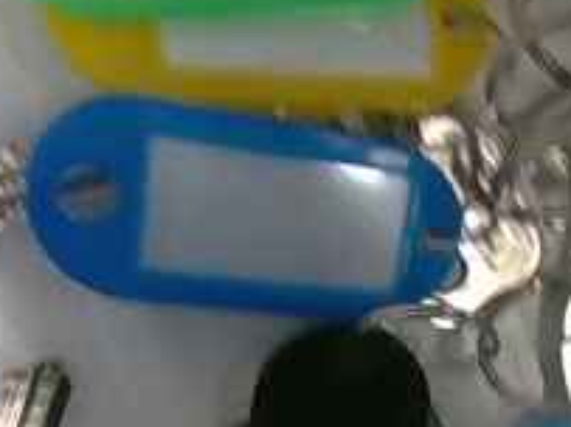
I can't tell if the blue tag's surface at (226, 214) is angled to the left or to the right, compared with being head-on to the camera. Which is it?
to the right
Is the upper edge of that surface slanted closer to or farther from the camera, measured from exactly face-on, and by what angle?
3° closer to the camera
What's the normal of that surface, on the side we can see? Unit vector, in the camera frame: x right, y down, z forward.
x=0.19, y=0.05, z=-0.98
